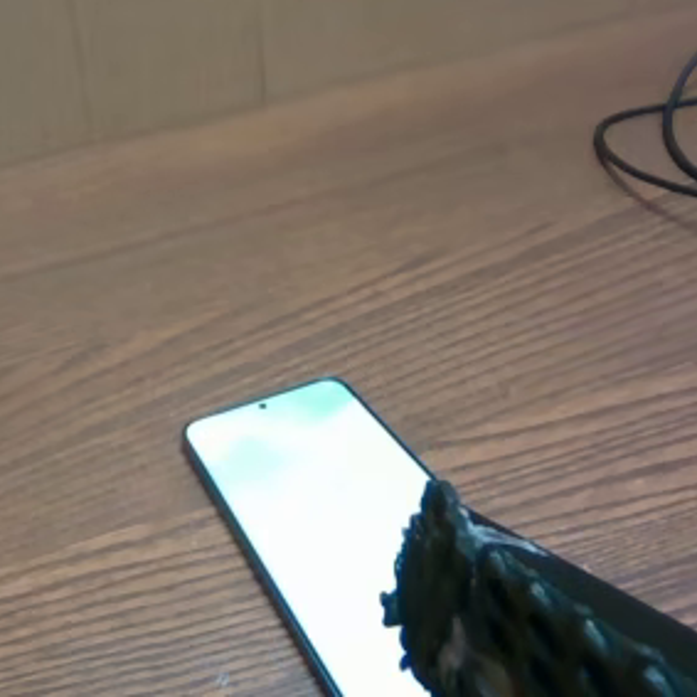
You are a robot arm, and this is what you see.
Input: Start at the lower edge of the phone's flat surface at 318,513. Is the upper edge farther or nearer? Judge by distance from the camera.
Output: Farther
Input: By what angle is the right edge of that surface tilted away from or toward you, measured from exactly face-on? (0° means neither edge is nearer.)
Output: Away from me by 1 degree
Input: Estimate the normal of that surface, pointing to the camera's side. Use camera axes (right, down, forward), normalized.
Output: x=0.01, y=-0.79, z=-0.62
